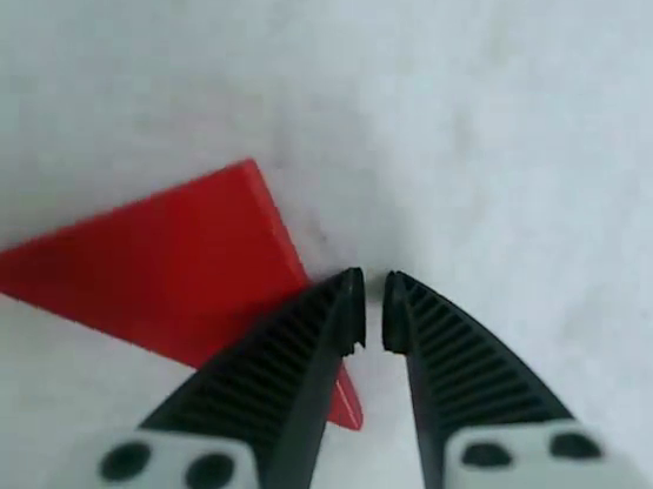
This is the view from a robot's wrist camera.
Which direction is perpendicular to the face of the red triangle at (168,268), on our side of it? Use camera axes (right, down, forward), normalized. x=-0.13, y=0.35, z=-0.93
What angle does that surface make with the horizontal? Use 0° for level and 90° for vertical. 3°
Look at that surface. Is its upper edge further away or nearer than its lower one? Nearer
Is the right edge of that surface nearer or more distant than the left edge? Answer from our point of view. Nearer
